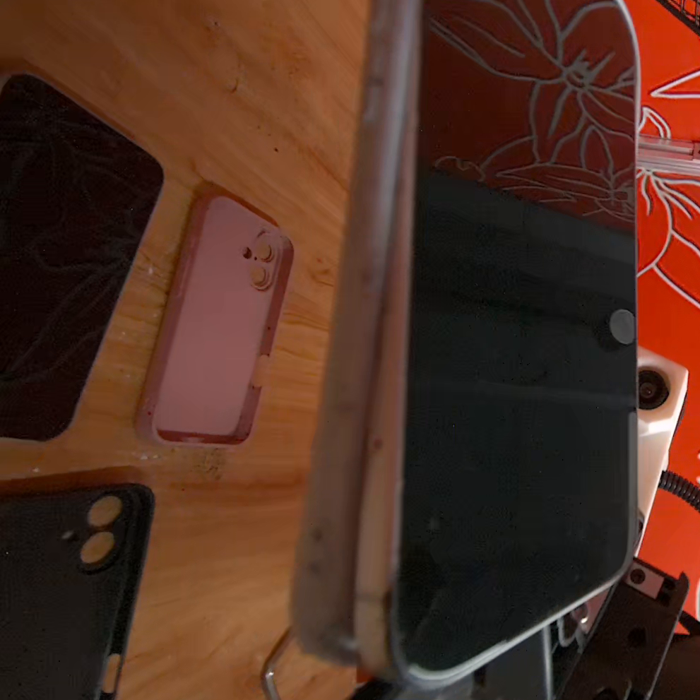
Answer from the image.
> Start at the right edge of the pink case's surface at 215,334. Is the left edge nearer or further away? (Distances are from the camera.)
nearer
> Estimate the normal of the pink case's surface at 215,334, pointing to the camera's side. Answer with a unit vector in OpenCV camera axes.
x=0.86, y=0.08, z=-0.50
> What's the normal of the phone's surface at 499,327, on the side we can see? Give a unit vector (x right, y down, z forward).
x=0.48, y=-0.05, z=-0.88
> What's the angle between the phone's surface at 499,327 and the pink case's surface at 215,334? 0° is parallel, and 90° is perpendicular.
32 degrees
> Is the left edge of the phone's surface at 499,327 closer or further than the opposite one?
closer
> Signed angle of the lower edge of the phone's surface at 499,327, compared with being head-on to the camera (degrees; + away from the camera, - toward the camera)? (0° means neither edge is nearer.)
-6
